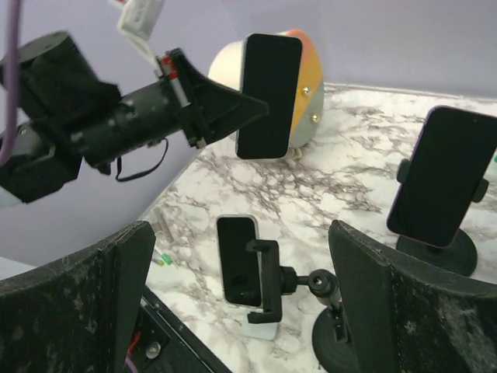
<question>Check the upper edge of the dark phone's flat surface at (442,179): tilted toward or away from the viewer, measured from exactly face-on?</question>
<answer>Toward.</answer>
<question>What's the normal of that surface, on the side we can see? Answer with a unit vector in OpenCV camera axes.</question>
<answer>x=-0.32, y=0.20, z=-0.93</answer>
